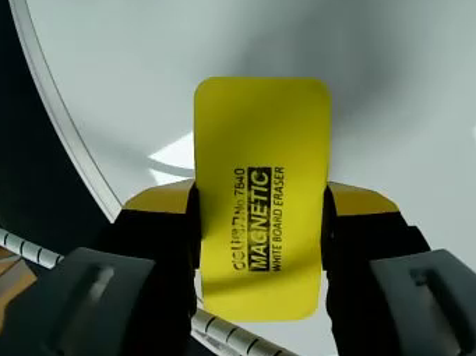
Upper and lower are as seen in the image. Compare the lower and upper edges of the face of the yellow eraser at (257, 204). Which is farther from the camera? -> Lower.
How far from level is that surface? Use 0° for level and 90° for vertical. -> 6 degrees.
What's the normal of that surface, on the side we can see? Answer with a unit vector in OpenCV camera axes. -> x=-0.04, y=0.27, z=-0.96
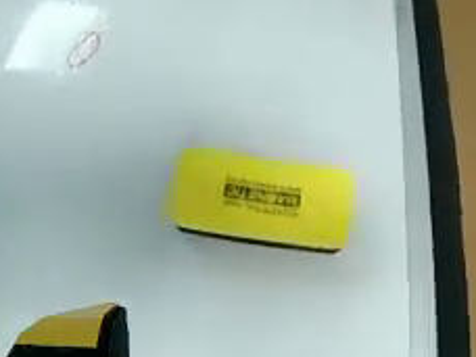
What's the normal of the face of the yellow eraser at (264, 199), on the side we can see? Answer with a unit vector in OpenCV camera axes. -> x=-0.04, y=-0.35, z=-0.94
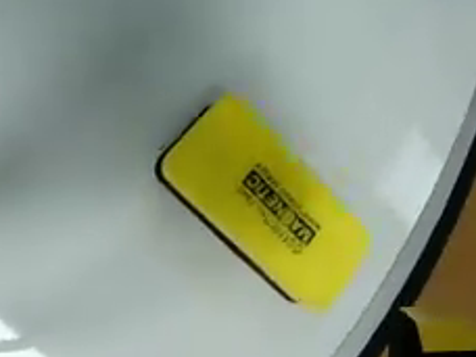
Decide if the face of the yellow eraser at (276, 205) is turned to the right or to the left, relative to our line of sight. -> Right.
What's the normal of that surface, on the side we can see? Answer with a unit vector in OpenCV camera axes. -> x=0.38, y=-0.07, z=-0.92
